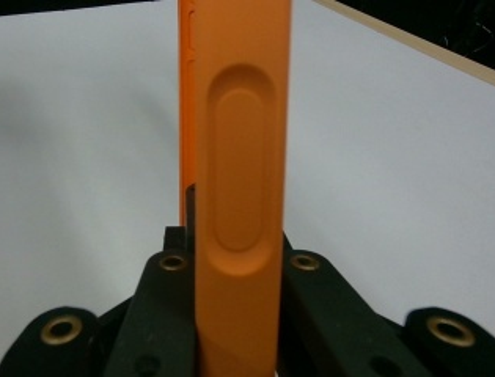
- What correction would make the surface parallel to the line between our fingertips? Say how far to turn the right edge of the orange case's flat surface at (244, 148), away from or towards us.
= Turn it away from us by 1 degree
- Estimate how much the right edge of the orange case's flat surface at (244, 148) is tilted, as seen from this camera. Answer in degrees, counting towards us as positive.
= -8
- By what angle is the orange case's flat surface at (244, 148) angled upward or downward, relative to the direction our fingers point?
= Up by 4 degrees
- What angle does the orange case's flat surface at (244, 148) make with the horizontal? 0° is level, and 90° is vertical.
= 58 degrees
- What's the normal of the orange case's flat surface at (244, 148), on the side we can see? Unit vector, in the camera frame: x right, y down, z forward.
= (0.14, 0.24, -0.96)
